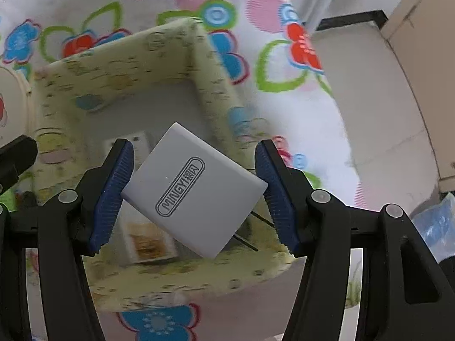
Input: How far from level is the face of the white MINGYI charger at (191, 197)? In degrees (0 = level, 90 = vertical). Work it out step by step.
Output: Normal (right, down, forward): (0.04, 0.00, -1.00)
Up: (0.05, -0.08, -1.00)
Result: 5°
